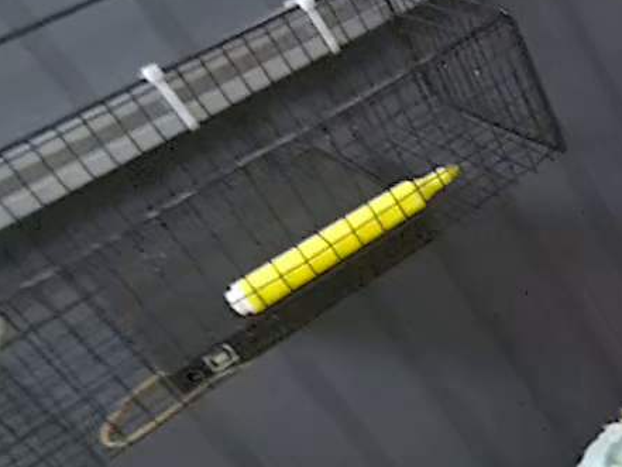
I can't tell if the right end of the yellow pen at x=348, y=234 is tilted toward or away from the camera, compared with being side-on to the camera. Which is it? Away.
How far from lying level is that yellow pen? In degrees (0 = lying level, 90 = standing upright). 2°.
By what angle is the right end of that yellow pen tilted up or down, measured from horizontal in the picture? 32° up.
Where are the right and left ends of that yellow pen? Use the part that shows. x=456, y=167 and x=231, y=307
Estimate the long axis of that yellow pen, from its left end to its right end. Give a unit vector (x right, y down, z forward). x=0.82, y=-0.55, z=0.17
